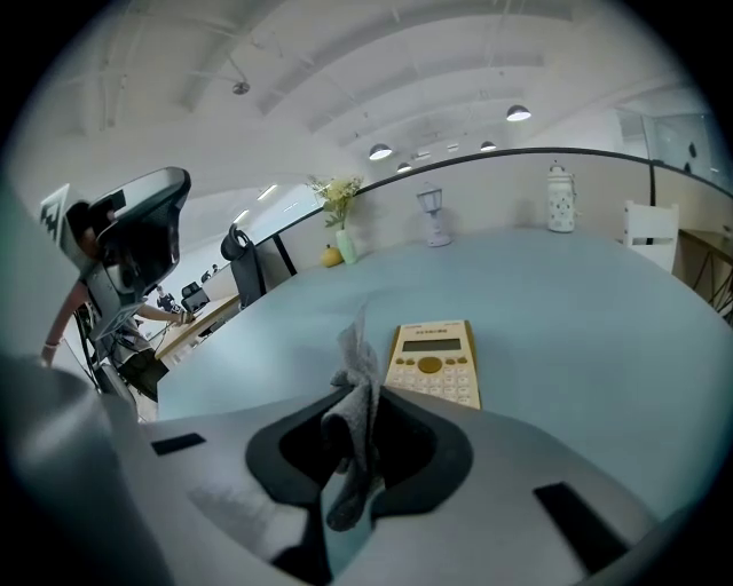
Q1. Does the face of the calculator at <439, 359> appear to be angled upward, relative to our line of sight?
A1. Yes.

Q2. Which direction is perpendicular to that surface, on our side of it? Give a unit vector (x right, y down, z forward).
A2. [-0.32, -0.85, -0.42]

